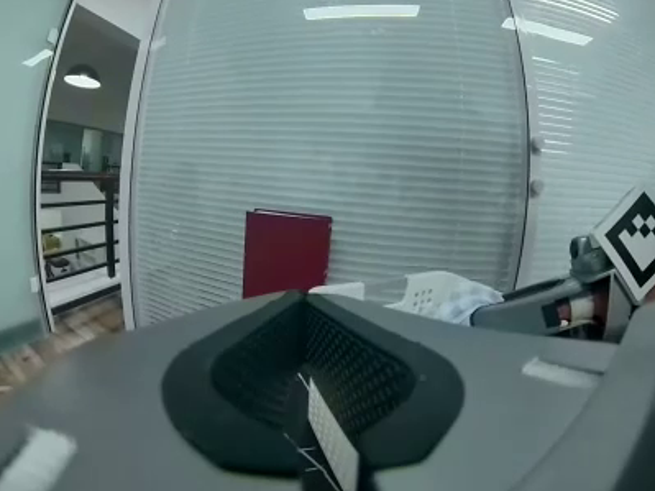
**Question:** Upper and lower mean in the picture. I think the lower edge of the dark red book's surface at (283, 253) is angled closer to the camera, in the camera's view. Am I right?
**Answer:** no

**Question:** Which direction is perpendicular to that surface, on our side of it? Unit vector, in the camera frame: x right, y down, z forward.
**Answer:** (0.01, 0.22, -0.97)

